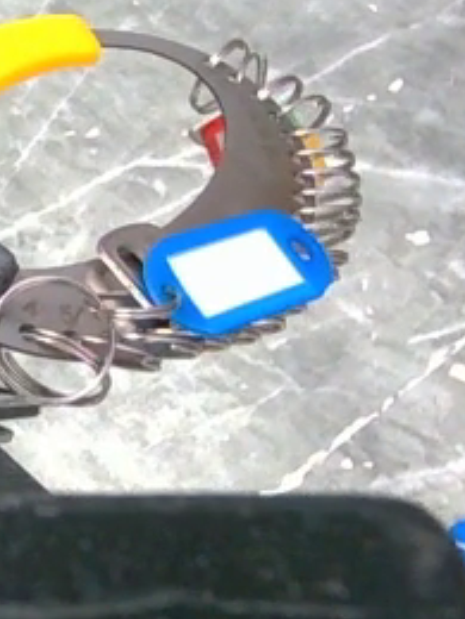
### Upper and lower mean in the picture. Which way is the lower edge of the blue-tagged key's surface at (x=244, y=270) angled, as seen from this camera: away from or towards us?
Towards us.

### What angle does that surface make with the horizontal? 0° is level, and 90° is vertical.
52 degrees.

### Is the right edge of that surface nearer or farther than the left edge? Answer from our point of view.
Farther.

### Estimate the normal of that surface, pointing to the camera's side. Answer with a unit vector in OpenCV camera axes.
[0.52, -0.45, -0.73]

